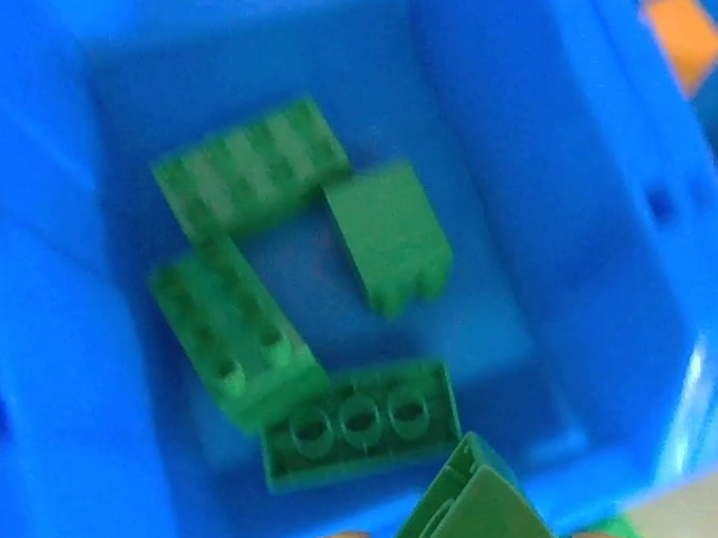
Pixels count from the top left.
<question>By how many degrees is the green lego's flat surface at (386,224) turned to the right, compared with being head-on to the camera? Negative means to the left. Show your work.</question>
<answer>Normal (right, down, forward): [-0.07, -0.31, -0.95]
Result: -1</answer>
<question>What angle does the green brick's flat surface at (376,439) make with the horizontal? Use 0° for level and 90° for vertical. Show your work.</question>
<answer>Normal (right, down, forward): [-0.07, -0.31, -0.95]
Up: [-0.03, -0.30, -0.95]
Result: 3°</answer>
